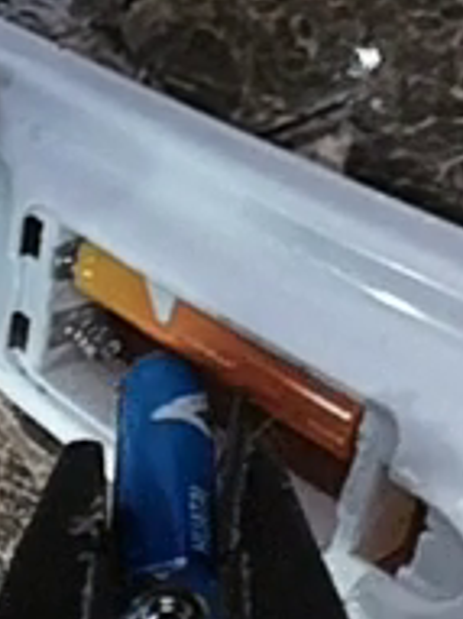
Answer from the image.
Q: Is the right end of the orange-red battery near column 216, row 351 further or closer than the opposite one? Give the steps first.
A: Ends: right column 363, row 439; left column 71, row 259
Axis, left to right (right, down, forward): (0.72, 0.42, -0.55)
Result: Closer.
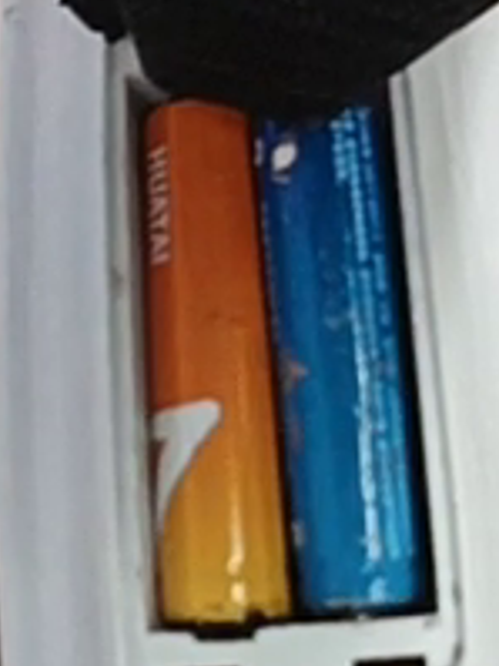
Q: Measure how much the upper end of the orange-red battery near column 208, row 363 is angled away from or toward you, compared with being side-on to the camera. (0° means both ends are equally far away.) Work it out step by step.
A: Ends: upper column 187, row 101; lower column 232, row 624
Axis, lower to upper (right, down, forward): (-0.09, -0.96, 0.27)
Result: 15° away.
